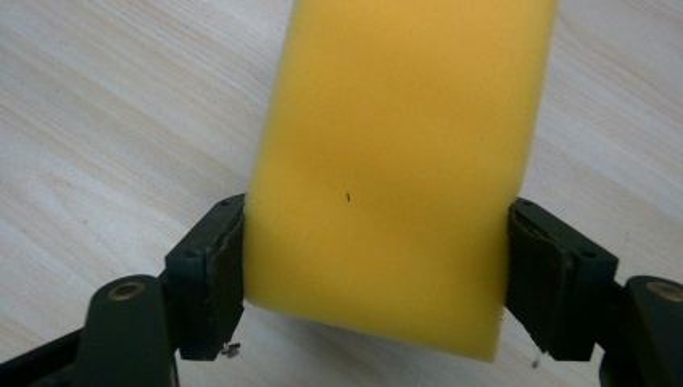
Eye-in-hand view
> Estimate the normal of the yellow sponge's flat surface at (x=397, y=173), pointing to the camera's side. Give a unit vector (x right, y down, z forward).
x=-0.01, y=-0.01, z=-1.00
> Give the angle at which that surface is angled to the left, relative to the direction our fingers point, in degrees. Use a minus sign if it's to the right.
1
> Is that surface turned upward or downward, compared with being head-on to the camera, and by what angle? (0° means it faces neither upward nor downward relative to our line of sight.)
Up by 4°.
